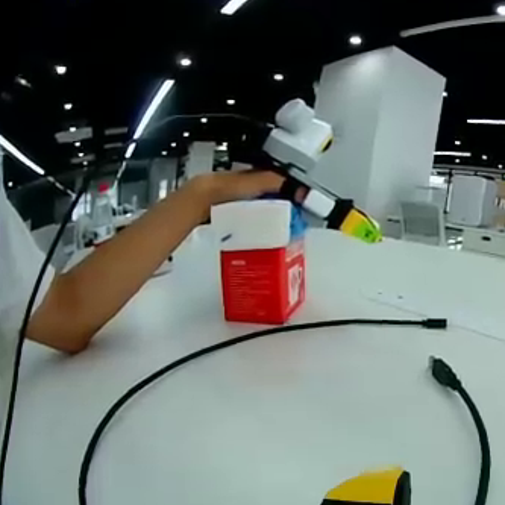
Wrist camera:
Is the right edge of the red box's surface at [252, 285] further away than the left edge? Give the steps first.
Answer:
Normal (right, down, forward): [-0.27, 0.21, -0.94]
Result: No.
